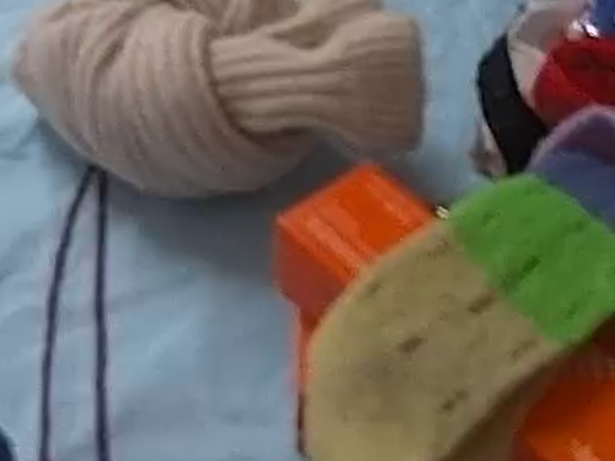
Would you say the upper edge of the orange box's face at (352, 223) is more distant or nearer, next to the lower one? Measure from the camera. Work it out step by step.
Normal (right, down, forward): x=-0.04, y=-0.65, z=-0.76
Result: more distant
